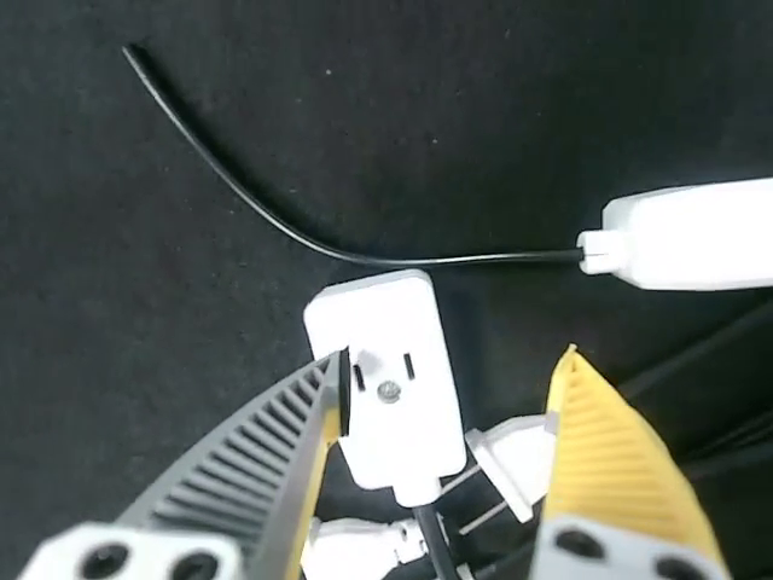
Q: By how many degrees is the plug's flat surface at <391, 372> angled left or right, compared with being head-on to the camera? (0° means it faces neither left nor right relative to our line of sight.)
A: 1 deg left
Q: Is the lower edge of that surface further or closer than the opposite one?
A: further
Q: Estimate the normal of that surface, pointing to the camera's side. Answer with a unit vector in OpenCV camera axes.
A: (-0.02, 0.25, -0.97)
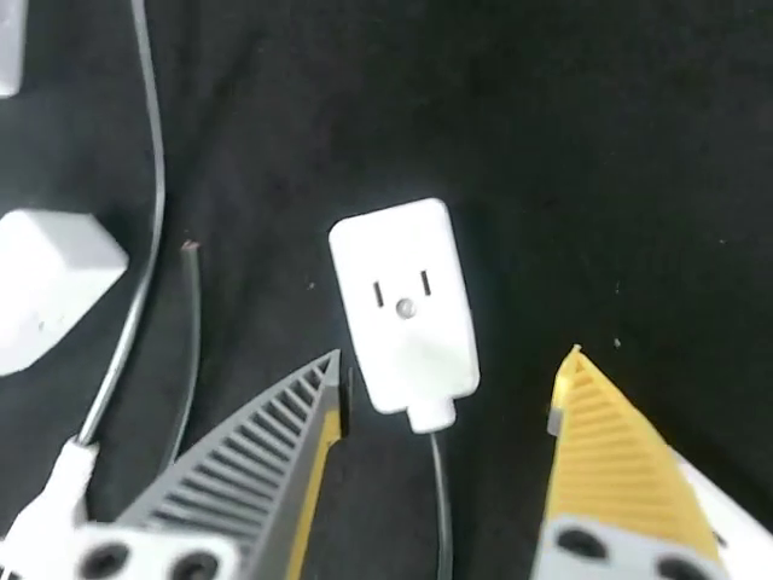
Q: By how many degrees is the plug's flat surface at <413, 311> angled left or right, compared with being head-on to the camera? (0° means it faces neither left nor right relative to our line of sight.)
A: 1 deg left
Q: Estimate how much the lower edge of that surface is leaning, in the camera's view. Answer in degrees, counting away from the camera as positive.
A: 7
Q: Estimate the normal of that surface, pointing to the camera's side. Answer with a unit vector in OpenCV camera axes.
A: (-0.07, 0.08, -0.99)
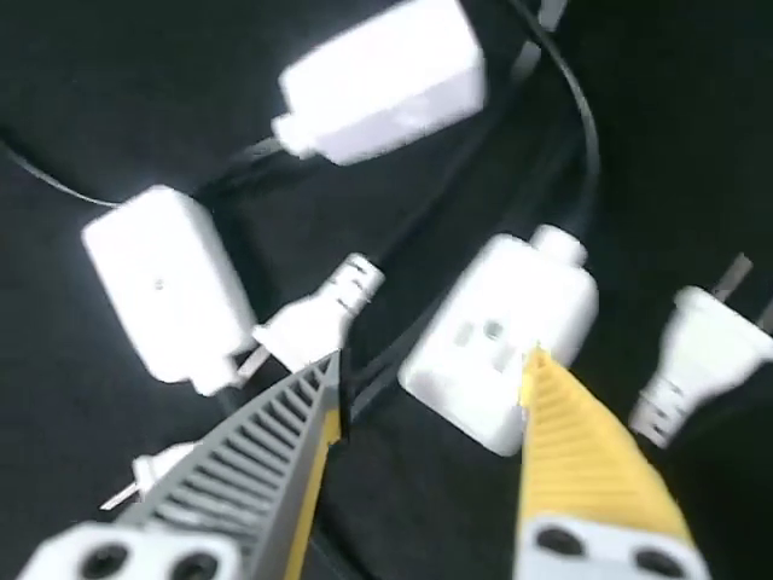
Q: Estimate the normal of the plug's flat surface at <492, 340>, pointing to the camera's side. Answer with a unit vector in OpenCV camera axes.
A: (-0.15, -0.14, -0.98)
